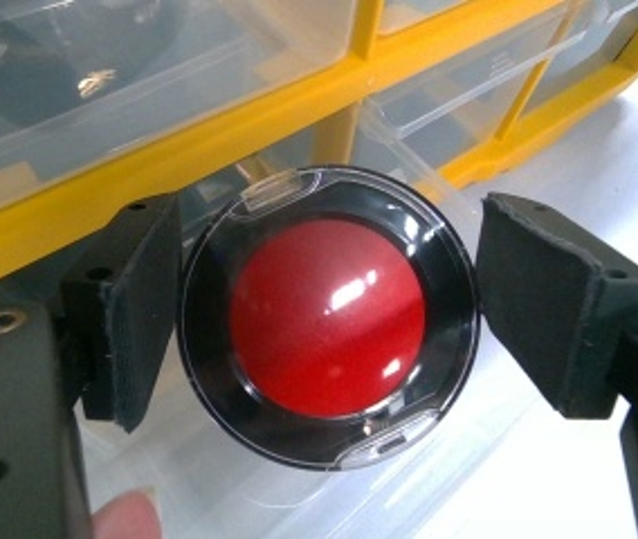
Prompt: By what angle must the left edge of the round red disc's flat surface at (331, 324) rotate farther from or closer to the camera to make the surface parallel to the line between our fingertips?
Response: turn it 4° farther from the camera

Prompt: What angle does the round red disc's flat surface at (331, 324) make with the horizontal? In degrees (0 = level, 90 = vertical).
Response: 24°

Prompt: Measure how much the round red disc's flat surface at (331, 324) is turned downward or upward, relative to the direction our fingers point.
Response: 25° up

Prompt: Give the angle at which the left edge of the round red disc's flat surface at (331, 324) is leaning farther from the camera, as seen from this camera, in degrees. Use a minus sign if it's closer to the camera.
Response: -8

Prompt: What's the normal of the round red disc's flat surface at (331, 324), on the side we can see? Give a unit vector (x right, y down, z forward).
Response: x=0.11, y=-0.13, z=-0.99

